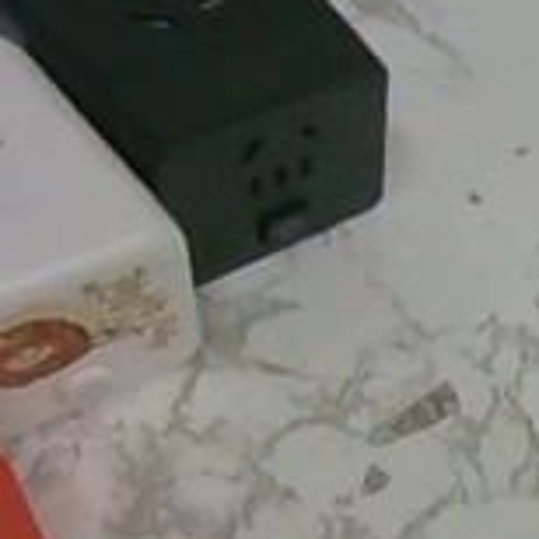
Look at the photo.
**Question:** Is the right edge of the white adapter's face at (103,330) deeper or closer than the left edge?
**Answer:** deeper

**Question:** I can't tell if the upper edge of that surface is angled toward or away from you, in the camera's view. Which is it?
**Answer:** toward

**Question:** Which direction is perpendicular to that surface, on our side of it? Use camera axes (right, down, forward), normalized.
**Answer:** (0.53, 0.71, -0.46)

